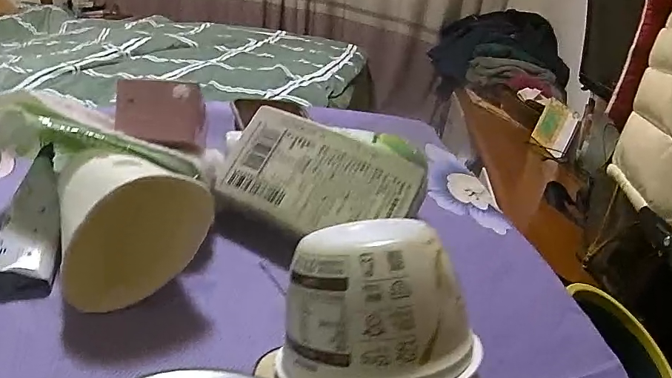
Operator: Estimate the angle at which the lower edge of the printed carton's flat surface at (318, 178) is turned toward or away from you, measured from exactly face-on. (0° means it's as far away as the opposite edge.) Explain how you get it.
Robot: Normal (right, down, forward): (-0.07, -0.48, -0.87)
Result: Toward by 30°
